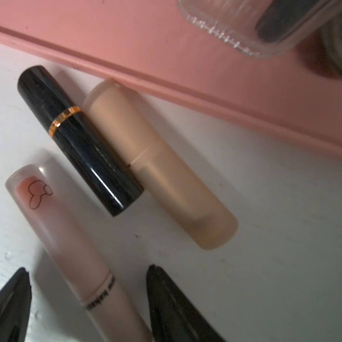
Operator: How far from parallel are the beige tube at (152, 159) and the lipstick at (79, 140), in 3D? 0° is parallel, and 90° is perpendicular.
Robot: 0 degrees
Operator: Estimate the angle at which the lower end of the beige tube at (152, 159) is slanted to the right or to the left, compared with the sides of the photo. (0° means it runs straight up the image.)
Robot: right by 40 degrees
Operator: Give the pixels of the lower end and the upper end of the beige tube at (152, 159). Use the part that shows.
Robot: (222, 244) and (94, 88)
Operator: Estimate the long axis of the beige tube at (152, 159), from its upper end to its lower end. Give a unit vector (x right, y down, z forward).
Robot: x=0.63, y=0.77, z=0.14
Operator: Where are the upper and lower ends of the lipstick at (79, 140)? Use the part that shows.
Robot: (25, 70) and (130, 204)
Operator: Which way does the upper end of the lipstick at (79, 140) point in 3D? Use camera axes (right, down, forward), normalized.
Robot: x=-0.63, y=-0.76, z=-0.14
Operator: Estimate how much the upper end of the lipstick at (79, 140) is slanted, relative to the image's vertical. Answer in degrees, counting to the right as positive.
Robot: -38
